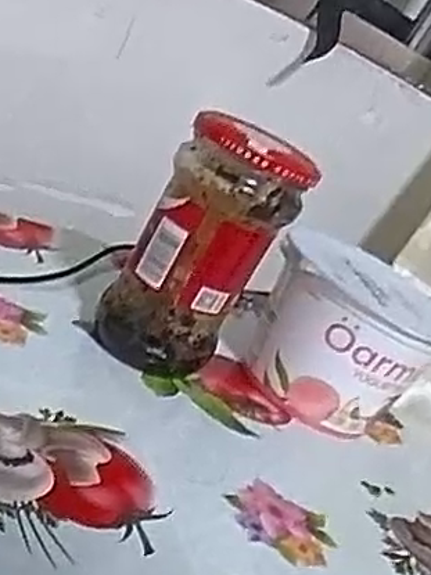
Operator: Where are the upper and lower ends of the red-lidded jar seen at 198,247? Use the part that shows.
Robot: 261,128 and 137,369
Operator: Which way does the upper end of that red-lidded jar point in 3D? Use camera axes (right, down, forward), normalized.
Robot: (0.43, -0.84, -0.32)
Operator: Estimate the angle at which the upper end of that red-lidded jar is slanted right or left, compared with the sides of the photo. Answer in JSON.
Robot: {"direction": "right", "degrees": 27}
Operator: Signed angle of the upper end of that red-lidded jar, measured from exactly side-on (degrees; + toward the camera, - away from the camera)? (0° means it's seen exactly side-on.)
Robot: 17
